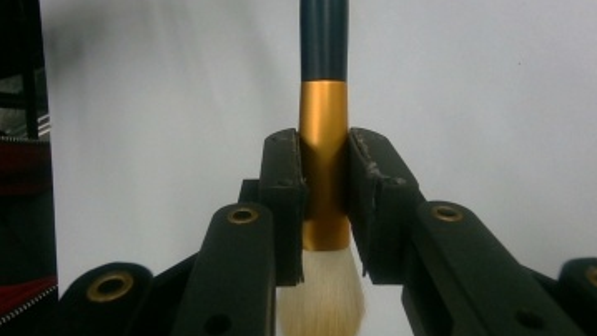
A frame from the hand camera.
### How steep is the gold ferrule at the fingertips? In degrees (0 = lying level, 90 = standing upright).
38°

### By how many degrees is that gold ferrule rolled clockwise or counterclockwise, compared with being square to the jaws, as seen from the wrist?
Counterclockwise by 3°

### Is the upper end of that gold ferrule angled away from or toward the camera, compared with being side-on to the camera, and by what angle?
Toward the camera by 14°

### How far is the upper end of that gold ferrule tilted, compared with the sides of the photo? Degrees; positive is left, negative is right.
2

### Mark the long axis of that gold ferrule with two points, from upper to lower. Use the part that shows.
column 323, row 80 and column 328, row 250

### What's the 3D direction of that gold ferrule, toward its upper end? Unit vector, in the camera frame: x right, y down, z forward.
x=-0.04, y=-0.97, z=-0.23

